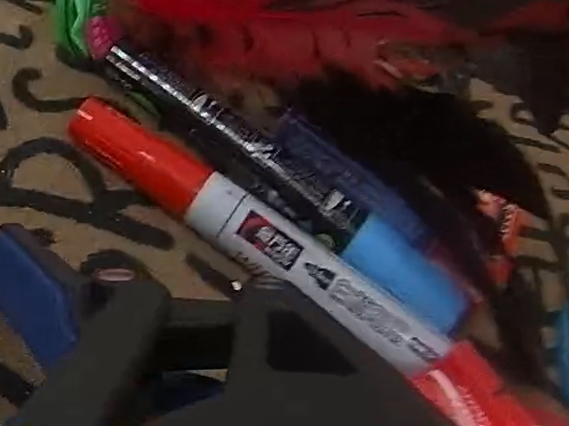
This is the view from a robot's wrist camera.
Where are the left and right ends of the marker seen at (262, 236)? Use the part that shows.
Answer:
(73, 114) and (441, 362)
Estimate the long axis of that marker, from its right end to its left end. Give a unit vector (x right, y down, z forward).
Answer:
x=-0.85, y=-0.53, z=0.01
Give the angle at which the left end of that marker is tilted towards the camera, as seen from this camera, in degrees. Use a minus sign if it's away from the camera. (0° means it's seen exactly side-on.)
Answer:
-1
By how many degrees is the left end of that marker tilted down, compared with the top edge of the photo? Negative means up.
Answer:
-34
